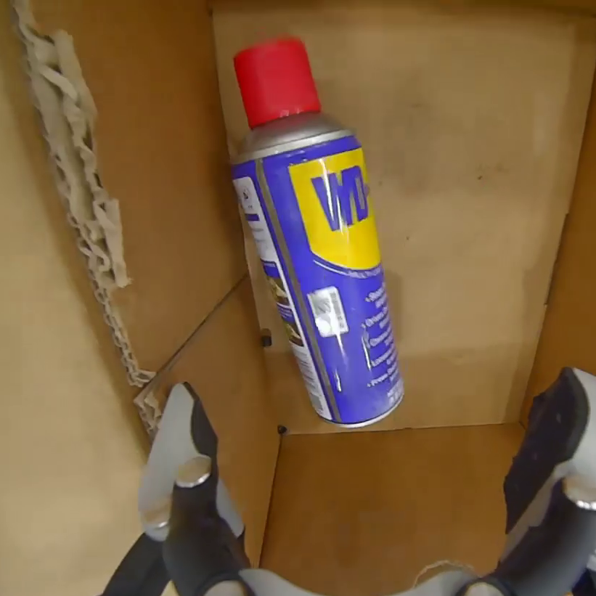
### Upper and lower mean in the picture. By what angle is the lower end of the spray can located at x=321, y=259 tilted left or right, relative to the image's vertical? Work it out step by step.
Ends: lower x=361, y=426; upper x=268, y=41
Result: Right by 14°.

